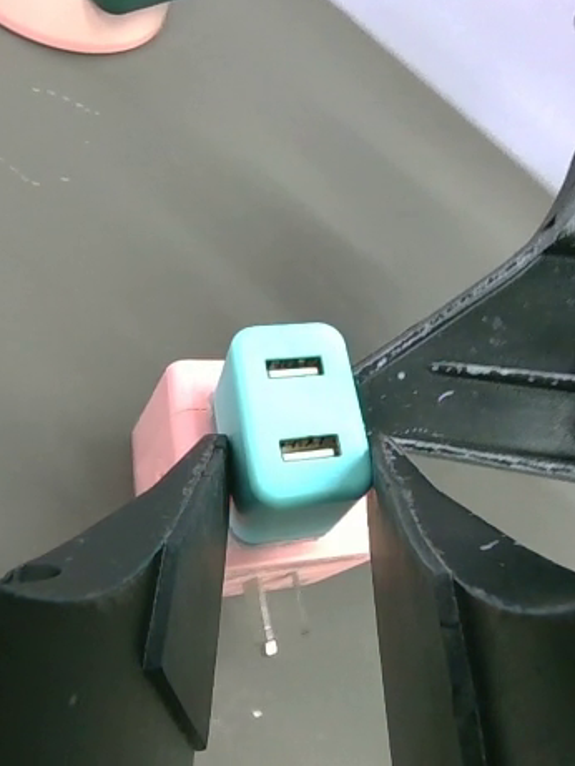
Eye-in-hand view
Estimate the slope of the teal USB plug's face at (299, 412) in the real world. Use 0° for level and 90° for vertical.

12 degrees.

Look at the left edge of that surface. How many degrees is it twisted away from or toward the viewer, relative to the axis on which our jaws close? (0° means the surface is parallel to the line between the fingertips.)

13 degrees toward the viewer.

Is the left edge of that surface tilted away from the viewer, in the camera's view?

No.

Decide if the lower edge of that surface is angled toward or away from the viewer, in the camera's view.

Toward the viewer.

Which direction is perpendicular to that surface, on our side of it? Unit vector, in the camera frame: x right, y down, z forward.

x=0.19, y=-0.38, z=-0.91

